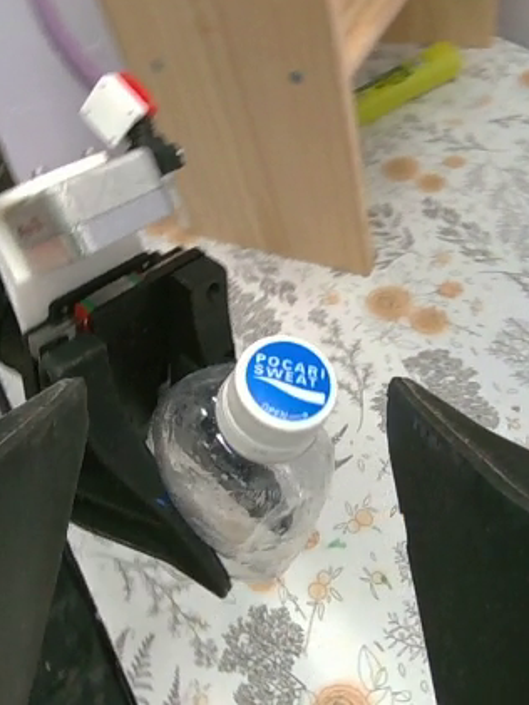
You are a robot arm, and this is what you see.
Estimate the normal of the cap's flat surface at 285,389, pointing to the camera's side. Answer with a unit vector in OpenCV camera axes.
[0.22, -0.42, -0.88]

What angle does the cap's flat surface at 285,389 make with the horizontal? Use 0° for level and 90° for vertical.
27°.

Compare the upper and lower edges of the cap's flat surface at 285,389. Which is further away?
The upper edge.

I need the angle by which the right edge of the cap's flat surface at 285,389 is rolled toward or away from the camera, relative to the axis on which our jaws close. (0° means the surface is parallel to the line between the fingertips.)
Away from the camera by 11°.

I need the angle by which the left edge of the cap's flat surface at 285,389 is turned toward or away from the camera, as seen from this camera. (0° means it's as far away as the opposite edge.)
Toward the camera by 16°.

